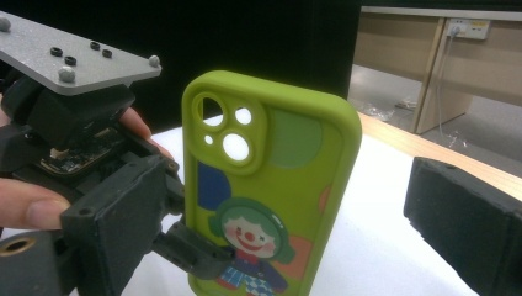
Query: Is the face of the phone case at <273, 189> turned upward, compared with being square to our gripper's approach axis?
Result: No.
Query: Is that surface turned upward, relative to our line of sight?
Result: No.
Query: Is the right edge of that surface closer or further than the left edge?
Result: Closer.
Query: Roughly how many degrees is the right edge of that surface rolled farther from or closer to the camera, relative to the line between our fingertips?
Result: Closer to the camera by 22 degrees.
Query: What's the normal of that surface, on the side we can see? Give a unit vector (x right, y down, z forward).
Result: x=-0.37, y=0.47, z=-0.80
